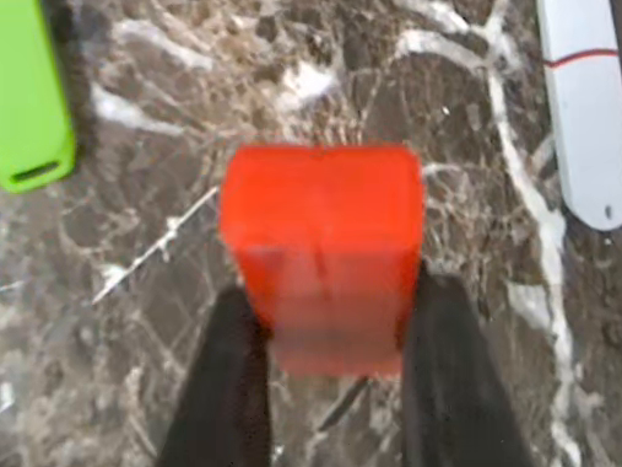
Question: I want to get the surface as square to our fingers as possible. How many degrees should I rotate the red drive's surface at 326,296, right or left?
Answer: turn it 1 degree right

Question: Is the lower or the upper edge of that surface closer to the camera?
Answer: the upper edge

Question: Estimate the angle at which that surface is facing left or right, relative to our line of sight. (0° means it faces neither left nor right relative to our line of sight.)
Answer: 6 degrees left

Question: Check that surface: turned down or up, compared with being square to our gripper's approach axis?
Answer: down

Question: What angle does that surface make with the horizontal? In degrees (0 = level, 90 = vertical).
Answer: 52 degrees

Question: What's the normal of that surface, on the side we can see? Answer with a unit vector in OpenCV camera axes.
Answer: (-0.04, 0.93, -0.37)

